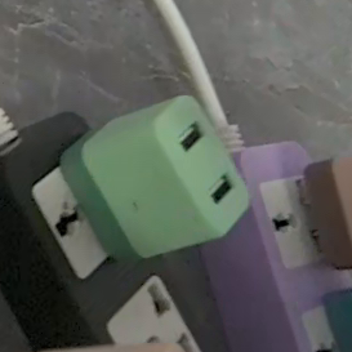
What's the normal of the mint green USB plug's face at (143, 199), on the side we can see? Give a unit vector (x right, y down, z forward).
[-0.45, 0.48, -0.75]
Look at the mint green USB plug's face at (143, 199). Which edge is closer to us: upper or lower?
The upper edge
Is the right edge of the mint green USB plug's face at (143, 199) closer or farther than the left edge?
Closer
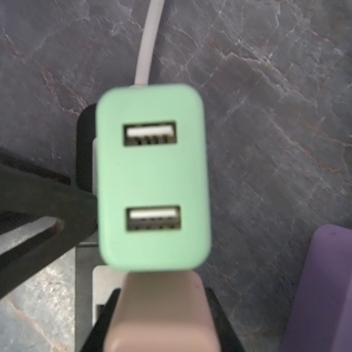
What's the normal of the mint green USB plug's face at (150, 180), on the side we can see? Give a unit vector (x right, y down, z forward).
[0.03, -0.02, -1.00]
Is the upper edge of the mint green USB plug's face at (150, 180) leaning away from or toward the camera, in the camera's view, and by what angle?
0 degrees
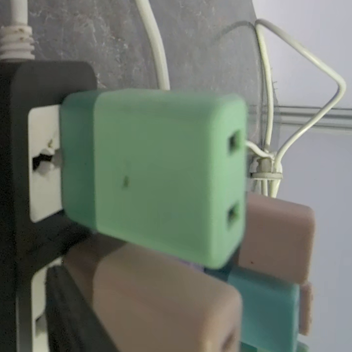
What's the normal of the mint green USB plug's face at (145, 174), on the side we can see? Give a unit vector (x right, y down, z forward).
[-0.28, 0.26, -0.92]
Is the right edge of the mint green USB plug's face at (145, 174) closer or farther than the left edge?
Closer
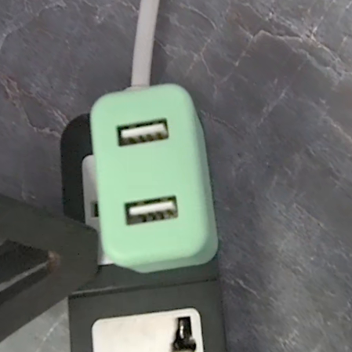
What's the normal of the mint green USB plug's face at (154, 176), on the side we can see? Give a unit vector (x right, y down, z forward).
[-0.10, -0.18, -0.98]
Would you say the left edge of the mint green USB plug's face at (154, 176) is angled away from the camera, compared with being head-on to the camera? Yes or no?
Yes
